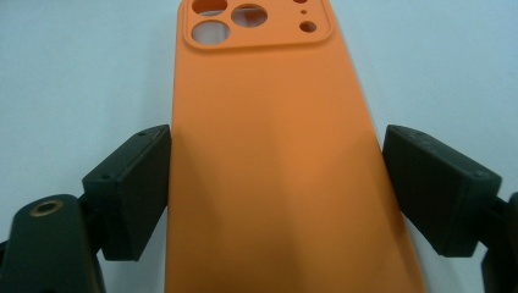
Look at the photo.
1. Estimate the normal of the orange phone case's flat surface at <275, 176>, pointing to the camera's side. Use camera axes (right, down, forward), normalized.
(0.01, -0.40, -0.91)
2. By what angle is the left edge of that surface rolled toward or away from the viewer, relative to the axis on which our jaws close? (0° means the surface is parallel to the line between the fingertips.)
0°
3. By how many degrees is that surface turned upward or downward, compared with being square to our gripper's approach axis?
upward by 42°
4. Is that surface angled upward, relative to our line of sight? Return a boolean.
true
